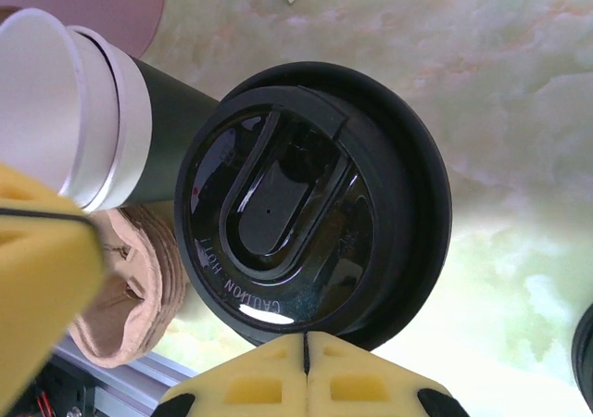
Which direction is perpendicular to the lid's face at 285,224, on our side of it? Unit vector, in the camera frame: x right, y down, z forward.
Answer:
x=-0.50, y=0.01, z=-0.87
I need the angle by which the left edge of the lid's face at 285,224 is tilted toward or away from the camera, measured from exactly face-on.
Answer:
away by 32°
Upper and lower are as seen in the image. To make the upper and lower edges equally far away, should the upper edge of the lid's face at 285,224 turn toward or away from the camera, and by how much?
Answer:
turn it away from the camera by 3°
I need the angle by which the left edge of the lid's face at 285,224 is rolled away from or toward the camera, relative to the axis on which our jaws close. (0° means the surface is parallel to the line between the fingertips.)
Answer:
away by 29°
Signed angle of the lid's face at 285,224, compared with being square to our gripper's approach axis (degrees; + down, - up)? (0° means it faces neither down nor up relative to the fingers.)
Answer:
-25
